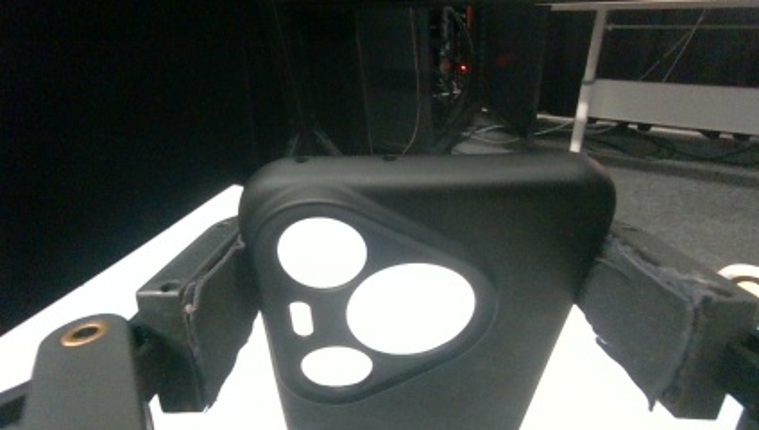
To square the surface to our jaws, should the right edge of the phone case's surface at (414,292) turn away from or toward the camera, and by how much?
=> turn it 3 deg toward the camera
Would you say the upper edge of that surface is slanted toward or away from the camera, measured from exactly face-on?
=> toward
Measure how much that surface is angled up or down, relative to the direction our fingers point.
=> 6 deg down
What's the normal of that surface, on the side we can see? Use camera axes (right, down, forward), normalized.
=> x=0.06, y=0.40, z=-0.91
